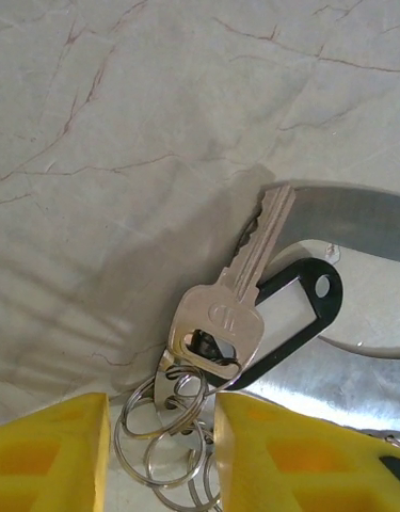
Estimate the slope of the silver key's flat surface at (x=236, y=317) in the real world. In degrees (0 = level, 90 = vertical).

16 degrees

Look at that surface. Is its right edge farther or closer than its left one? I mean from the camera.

farther

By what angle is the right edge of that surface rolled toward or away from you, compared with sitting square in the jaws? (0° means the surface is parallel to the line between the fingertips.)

14 degrees away from me

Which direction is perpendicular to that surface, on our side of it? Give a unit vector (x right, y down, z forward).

x=0.33, y=-0.08, z=-0.94

